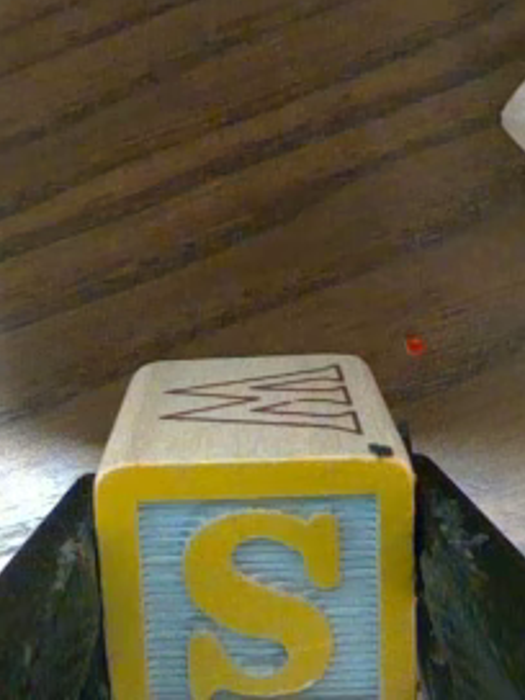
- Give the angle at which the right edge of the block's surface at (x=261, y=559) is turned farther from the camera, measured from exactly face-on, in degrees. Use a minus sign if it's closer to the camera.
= -1
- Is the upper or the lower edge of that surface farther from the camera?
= Lower.
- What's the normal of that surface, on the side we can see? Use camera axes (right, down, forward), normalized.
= x=-0.01, y=0.30, z=-0.96
